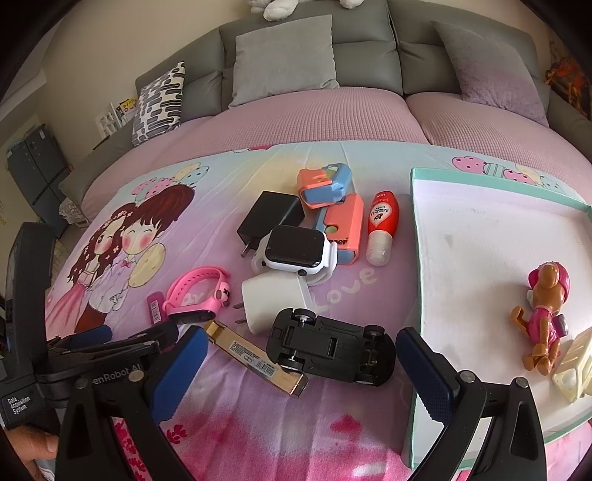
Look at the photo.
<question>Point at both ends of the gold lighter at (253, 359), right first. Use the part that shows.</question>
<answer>(301, 391) and (206, 322)</answer>
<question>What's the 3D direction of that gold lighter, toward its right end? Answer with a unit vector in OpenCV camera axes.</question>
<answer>x=0.80, y=0.26, z=-0.54</answer>
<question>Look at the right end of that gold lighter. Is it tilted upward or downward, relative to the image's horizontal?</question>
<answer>Down.</answer>
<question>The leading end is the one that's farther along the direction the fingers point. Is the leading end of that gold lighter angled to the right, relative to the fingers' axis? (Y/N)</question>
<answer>N</answer>
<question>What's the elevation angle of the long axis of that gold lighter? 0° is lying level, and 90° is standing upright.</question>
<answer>2°.</answer>
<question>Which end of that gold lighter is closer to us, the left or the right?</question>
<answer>Right.</answer>
